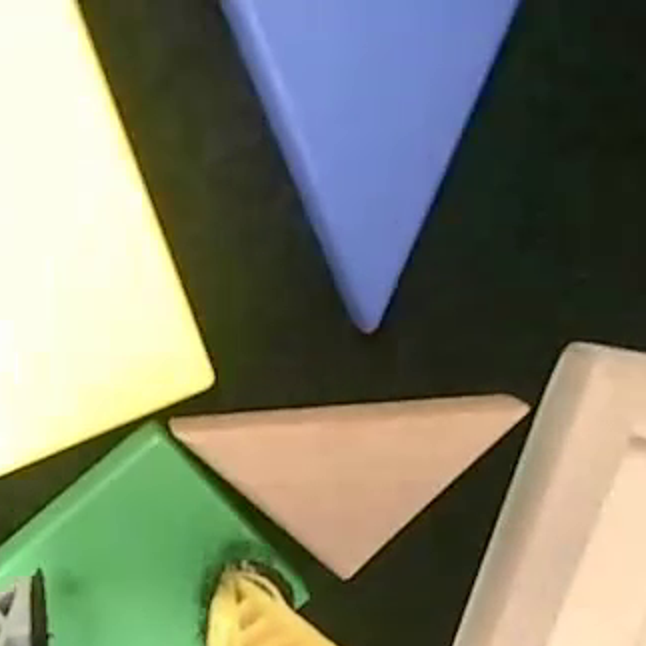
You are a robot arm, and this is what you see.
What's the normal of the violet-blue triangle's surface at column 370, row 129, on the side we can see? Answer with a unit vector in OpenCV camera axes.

x=0.21, y=0.22, z=-0.95

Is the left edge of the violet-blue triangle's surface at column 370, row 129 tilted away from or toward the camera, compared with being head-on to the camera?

toward the camera

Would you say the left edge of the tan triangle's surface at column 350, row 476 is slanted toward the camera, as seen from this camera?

yes

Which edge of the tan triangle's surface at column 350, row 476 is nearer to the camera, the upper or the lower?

the upper edge

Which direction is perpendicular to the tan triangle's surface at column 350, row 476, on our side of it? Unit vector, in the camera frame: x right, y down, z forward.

x=0.35, y=0.19, z=-0.92

